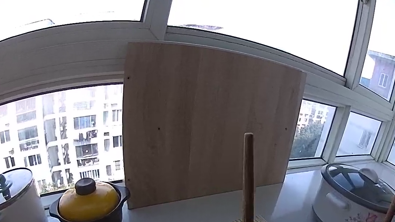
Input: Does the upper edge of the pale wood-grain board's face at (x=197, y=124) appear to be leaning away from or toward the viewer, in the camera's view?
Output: toward
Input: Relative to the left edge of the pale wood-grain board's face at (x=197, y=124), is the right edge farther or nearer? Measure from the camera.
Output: farther
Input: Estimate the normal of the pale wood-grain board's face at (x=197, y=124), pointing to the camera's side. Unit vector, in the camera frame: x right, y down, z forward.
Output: (0.39, 0.15, -0.91)
